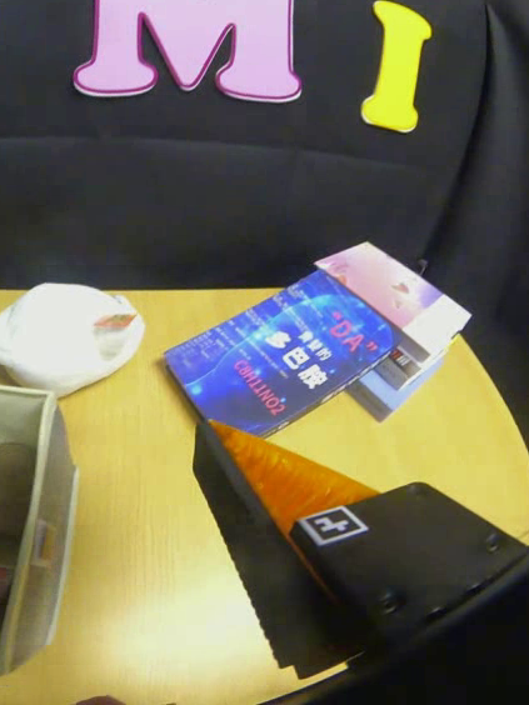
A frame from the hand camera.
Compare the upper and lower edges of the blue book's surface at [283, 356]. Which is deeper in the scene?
The upper edge

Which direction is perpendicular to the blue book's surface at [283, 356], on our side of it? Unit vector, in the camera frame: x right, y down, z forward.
x=0.05, y=-0.55, z=-0.83

